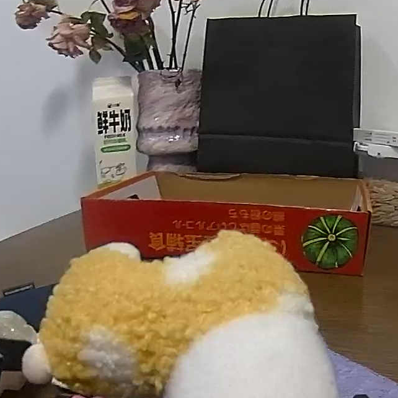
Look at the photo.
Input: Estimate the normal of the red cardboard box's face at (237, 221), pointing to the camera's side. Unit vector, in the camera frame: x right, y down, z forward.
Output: x=-0.29, y=0.23, z=-0.93
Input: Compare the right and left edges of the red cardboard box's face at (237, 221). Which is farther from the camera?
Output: left
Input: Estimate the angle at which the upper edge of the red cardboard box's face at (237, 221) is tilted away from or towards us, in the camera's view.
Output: 16 degrees towards
